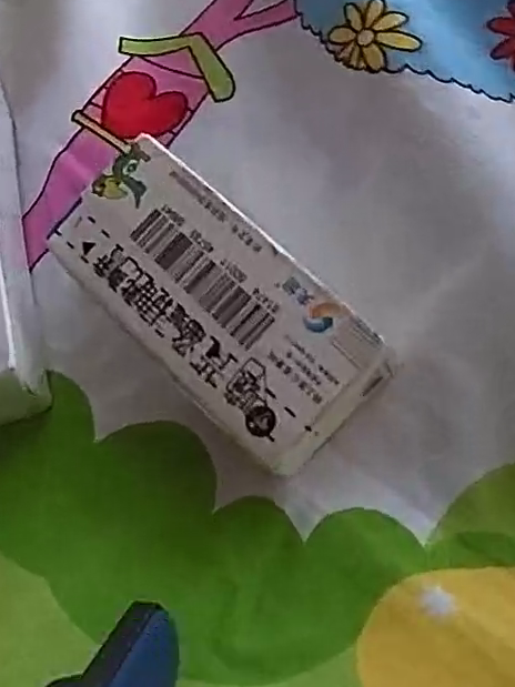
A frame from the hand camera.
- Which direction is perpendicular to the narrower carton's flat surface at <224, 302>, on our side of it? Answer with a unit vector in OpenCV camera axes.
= x=-0.18, y=-0.26, z=-0.95
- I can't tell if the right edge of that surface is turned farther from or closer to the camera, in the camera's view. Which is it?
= closer to the camera
